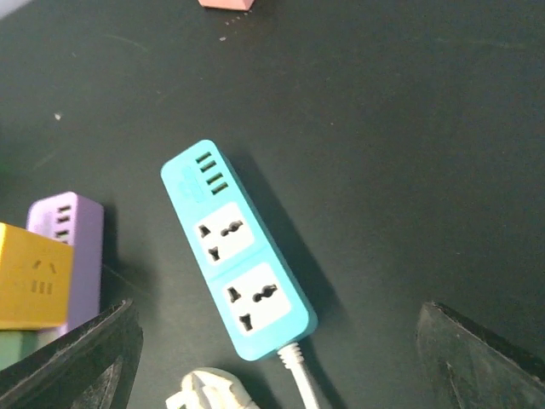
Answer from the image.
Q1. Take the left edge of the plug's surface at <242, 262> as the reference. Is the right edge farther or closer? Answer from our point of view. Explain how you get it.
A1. Normal (right, down, forward): (-0.26, -0.35, -0.90)
Result: closer

